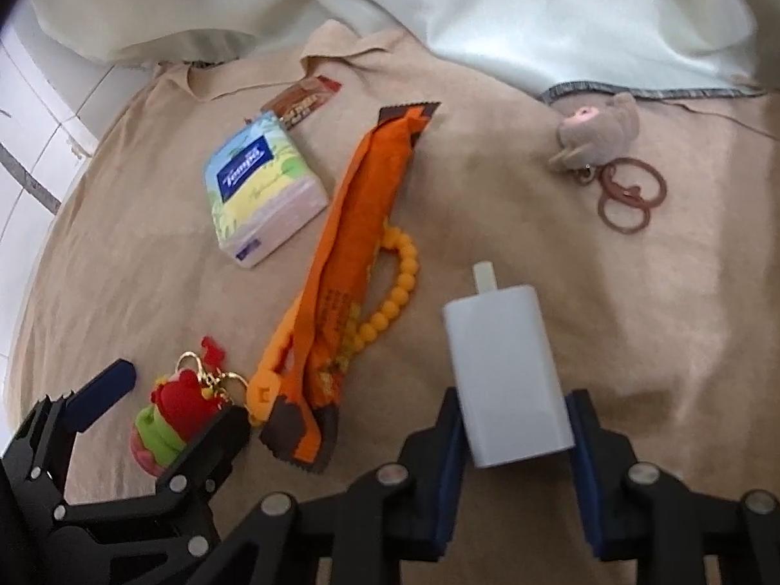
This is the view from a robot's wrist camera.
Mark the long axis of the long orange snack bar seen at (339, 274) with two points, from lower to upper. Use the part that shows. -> (292, 464) and (413, 92)
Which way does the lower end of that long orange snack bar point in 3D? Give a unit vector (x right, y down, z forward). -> [-0.25, 0.91, -0.32]
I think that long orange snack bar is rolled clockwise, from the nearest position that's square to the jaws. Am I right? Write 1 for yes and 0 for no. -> 1
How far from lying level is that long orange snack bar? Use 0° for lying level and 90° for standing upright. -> 1°
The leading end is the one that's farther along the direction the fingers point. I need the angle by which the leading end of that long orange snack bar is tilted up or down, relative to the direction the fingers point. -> 53° up
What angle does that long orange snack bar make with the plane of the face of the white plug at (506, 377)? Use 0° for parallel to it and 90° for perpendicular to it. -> 2°
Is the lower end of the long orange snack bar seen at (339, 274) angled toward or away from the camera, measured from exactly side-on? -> toward
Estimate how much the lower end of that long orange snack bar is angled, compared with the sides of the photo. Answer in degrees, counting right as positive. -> -18
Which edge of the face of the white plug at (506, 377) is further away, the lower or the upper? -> upper
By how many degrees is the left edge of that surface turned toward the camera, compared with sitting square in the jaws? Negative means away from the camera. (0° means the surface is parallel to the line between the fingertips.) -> -2
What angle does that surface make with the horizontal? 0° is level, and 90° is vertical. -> 4°
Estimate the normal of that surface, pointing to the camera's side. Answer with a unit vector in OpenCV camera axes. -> [-0.30, -0.41, -0.86]
